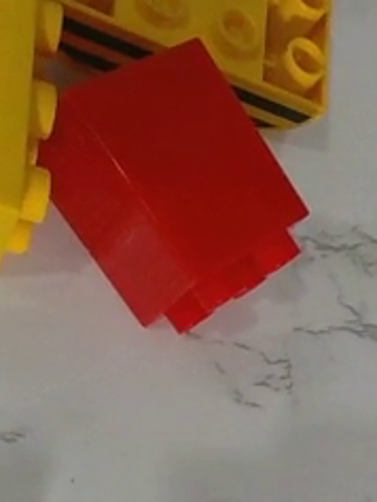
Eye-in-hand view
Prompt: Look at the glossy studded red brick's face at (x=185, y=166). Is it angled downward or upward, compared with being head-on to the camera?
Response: Up

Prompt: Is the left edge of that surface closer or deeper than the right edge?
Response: Closer

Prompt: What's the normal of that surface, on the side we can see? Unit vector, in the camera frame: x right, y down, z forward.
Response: (0.36, -0.35, -0.87)

